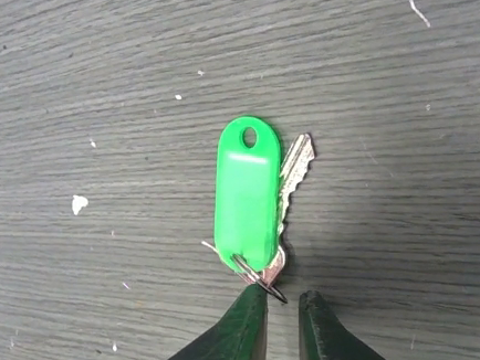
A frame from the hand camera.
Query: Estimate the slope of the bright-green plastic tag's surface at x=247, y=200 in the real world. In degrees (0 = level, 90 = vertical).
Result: 4°
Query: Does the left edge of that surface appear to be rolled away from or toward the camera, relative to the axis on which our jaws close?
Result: away
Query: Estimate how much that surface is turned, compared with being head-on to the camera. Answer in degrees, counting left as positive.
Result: 29
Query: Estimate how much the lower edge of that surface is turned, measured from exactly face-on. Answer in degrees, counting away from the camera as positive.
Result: 13
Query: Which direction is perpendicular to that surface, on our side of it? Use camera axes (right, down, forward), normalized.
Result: x=-0.49, y=0.16, z=-0.86
